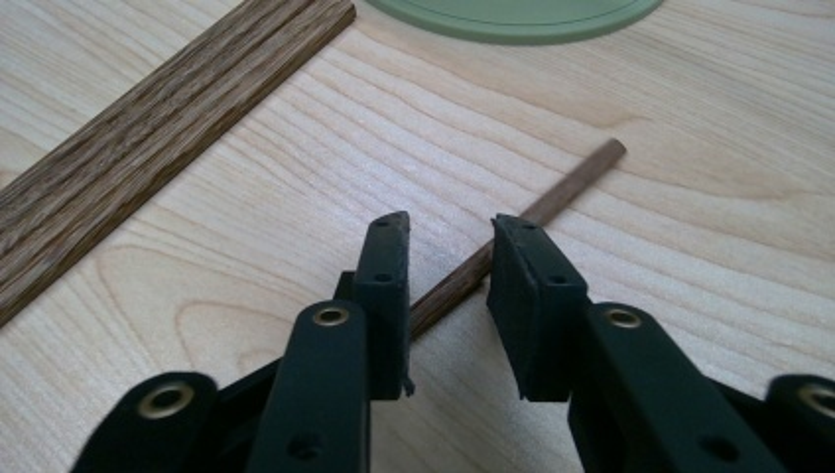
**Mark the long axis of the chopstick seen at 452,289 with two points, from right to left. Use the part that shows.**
498,247 and 405,332

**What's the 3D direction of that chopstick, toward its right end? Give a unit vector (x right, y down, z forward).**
(0.73, -0.59, 0.35)

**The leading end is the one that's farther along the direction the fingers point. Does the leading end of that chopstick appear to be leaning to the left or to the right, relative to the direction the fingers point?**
Right

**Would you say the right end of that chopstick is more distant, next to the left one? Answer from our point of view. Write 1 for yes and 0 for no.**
1

